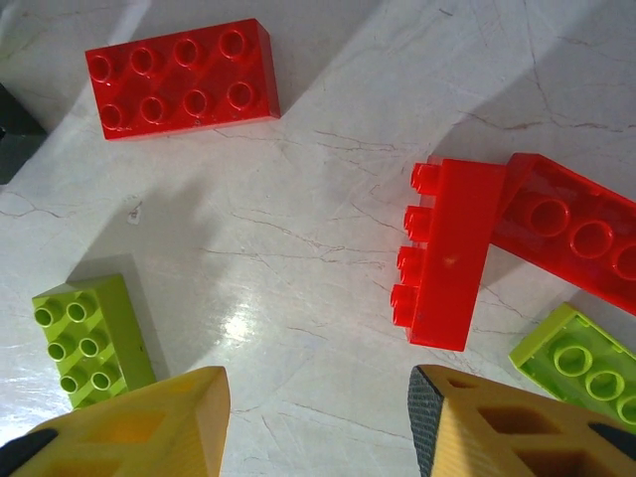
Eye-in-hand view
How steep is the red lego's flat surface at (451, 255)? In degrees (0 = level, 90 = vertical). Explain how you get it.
Normal (right, down, forward): [-0.12, 0.24, -0.96]
Up: [-0.12, 0.23, -0.97]
Result: 0 degrees

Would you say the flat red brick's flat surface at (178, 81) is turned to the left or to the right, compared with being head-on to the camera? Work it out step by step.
Normal (right, down, forward): [-0.10, 0.23, -0.97]
Result: left

